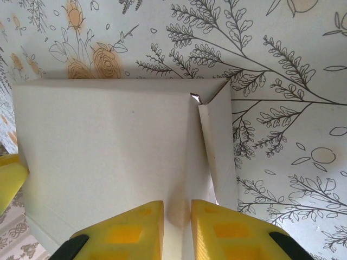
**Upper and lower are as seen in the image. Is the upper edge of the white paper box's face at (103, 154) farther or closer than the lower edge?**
closer

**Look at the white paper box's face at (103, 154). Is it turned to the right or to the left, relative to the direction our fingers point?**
left

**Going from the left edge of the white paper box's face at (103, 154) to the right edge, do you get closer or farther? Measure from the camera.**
closer

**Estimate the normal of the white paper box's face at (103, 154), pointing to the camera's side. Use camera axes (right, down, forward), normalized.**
(-0.59, 0.17, -0.79)

